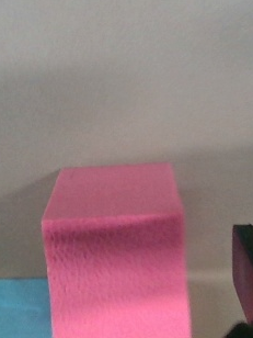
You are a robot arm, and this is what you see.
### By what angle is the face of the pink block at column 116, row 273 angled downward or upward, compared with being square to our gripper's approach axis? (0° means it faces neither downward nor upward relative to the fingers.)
3 degrees downward

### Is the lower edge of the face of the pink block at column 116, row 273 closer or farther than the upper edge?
Farther

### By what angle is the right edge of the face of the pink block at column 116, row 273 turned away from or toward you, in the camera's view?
2 degrees toward me

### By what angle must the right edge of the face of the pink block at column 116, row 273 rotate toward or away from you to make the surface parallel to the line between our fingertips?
0 degrees

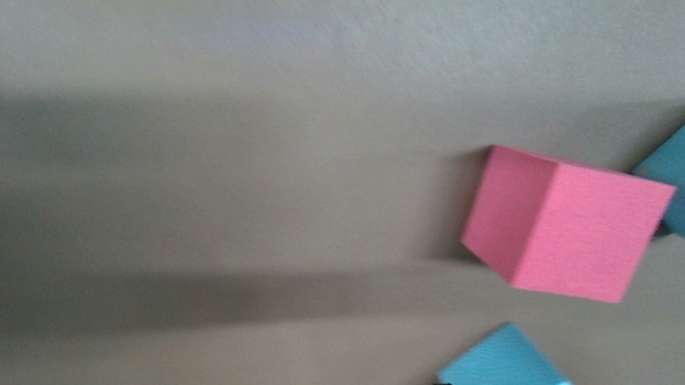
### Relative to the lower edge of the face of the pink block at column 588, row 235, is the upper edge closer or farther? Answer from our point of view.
Closer

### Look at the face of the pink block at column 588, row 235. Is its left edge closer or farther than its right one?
Closer

